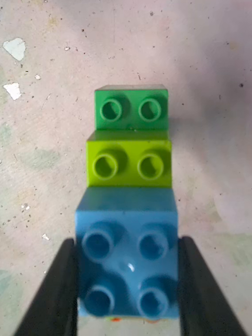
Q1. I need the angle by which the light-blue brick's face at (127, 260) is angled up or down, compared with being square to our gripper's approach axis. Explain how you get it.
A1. Normal (right, down, forward): (-0.05, 0.19, -0.98)
Fingers: (0.00, -0.67, 0.74)
Result: up by 31°

